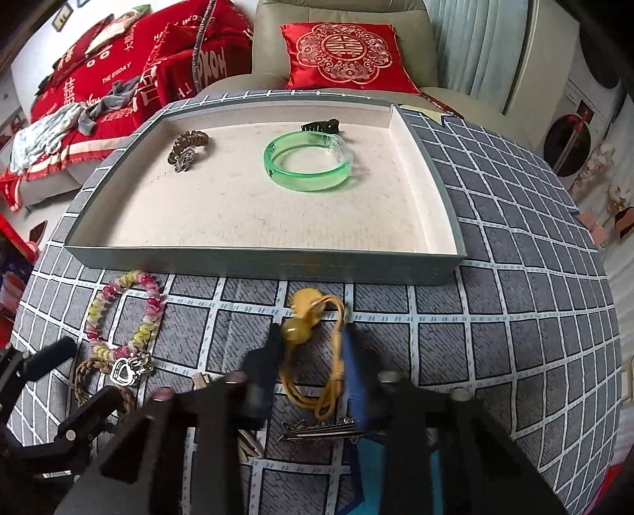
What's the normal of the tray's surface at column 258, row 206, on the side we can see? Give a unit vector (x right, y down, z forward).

(0.03, -0.53, -0.84)

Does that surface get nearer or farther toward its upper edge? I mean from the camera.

farther

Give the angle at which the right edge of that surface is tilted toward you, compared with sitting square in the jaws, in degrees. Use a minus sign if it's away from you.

0

